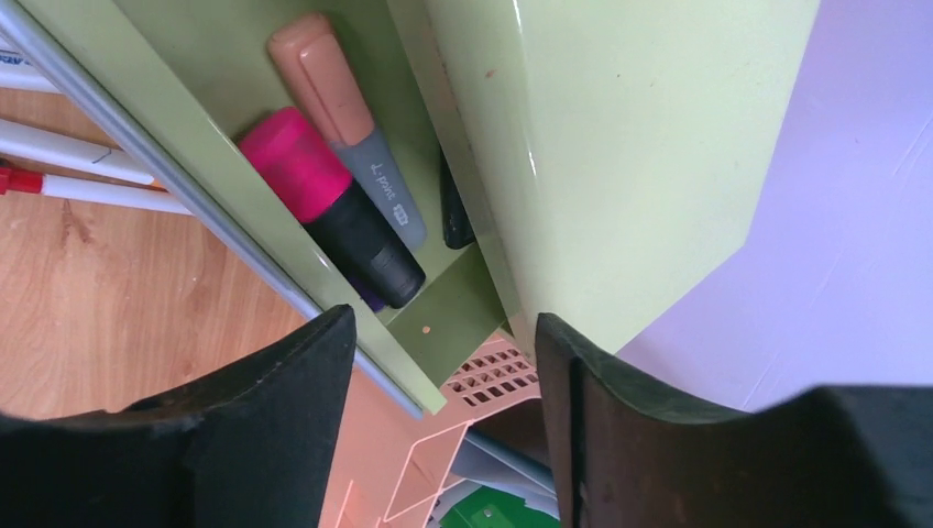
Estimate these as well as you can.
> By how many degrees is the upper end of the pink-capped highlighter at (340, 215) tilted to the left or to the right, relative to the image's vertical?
39° left
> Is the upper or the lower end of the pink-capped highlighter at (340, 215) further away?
Lower
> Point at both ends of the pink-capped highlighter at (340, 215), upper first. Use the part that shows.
(264, 121) and (409, 300)
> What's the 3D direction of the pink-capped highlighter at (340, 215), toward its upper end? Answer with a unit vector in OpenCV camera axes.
(-0.37, -0.61, -0.70)
